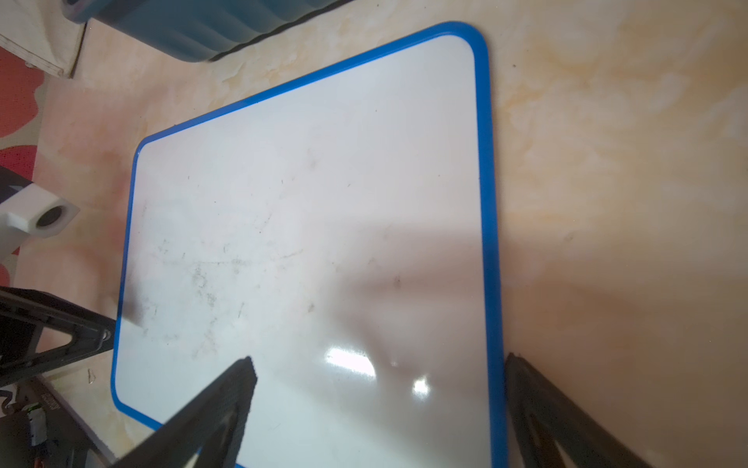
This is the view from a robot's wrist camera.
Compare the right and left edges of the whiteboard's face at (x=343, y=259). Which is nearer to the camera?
right
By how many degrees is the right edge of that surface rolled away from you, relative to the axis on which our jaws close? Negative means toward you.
-26
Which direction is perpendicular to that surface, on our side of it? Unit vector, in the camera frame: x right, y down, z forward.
(-0.44, -0.09, -0.89)
